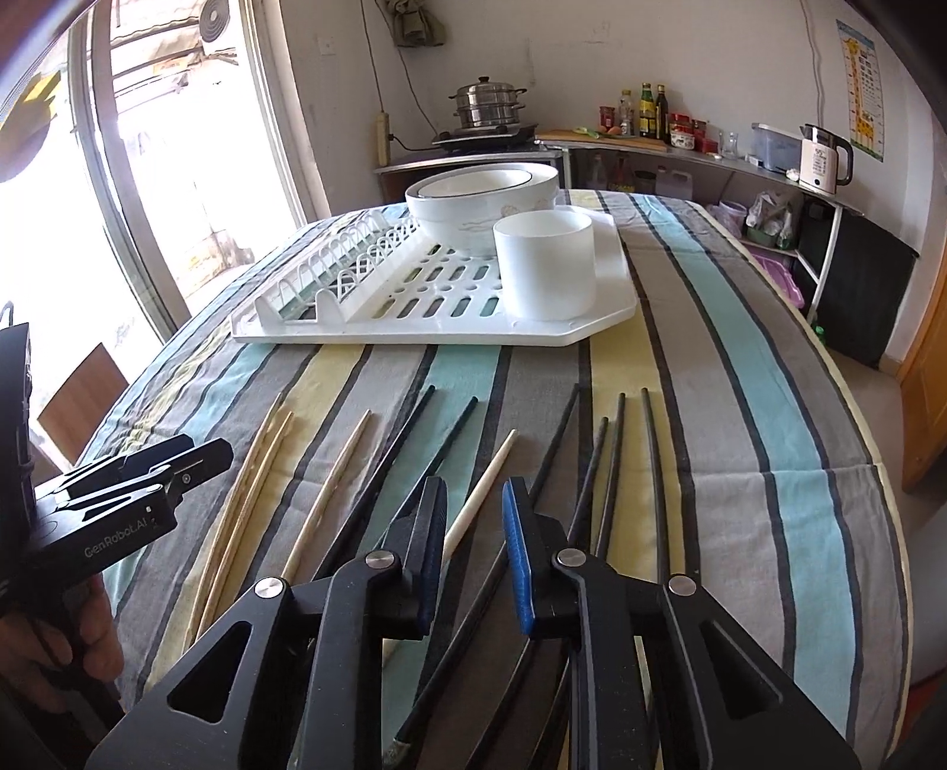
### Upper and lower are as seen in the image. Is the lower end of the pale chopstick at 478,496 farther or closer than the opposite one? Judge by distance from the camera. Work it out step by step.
Ends: lower 438,562; upper 516,429
Axis, upper to lower (right, down, forward): [-0.47, 0.65, -0.60]
Result: Closer

